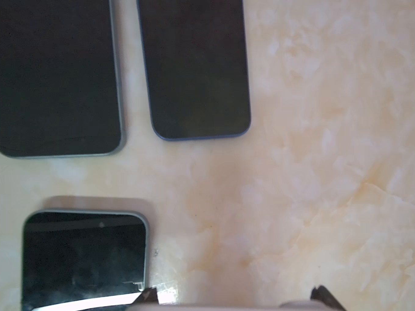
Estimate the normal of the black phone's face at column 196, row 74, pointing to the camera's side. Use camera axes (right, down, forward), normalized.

(0.11, -0.04, -0.99)

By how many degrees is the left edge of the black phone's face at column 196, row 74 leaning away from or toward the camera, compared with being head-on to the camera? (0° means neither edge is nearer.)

5° toward the camera

